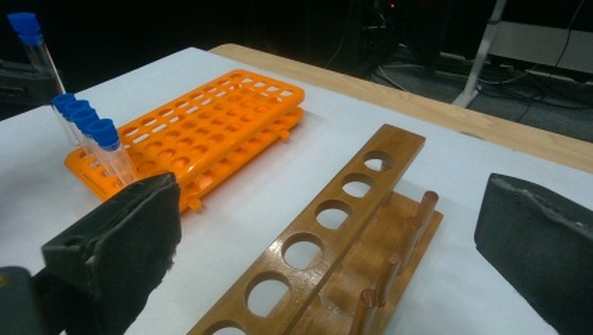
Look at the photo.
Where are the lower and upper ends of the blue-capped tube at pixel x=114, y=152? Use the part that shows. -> x=131, y=183 and x=96, y=120
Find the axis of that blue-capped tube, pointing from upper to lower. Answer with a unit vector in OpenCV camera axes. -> (-0.07, 0.66, 0.75)
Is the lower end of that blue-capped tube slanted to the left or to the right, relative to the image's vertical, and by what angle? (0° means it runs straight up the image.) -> to the right by 28°
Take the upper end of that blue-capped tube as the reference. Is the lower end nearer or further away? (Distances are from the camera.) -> further away
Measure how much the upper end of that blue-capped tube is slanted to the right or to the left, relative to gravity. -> to the right by 1°
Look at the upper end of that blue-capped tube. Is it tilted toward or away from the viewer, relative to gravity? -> toward the viewer
